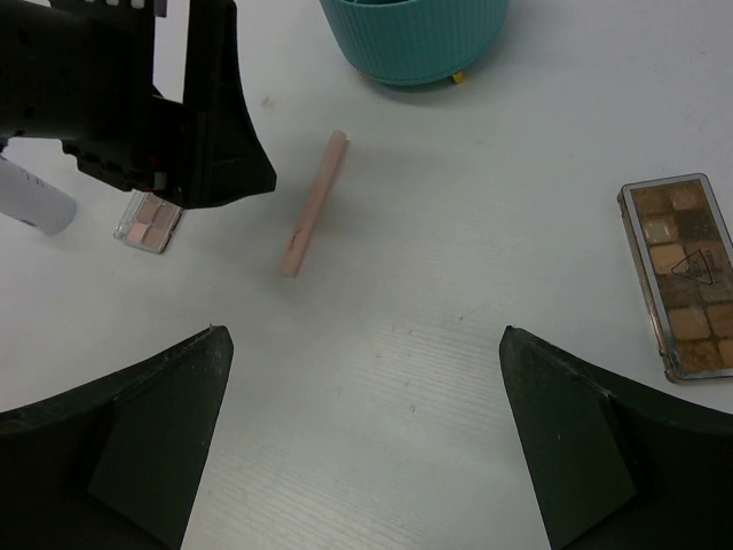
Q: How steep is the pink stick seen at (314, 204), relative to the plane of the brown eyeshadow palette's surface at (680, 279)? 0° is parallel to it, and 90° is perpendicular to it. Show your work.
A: Ends: lower (286, 276); upper (342, 131)
Axis, upper to lower (right, down, forward): [-0.30, 0.91, -0.27]
Other normal: [-0.24, -0.33, -0.91]
Result: 1°
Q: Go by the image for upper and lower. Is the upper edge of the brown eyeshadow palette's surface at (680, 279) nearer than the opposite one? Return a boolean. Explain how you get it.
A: Normal (right, down, forward): [-0.24, -0.33, -0.91]
Result: false
